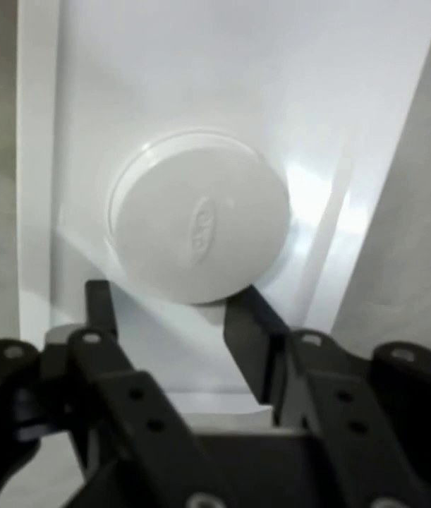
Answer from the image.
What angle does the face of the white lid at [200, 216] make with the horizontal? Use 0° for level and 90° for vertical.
9 degrees

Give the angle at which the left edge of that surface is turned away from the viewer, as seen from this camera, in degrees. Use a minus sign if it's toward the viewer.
-13

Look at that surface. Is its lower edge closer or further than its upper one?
Further

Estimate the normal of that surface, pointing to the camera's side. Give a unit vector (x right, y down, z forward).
x=0.23, y=0.35, z=-0.91

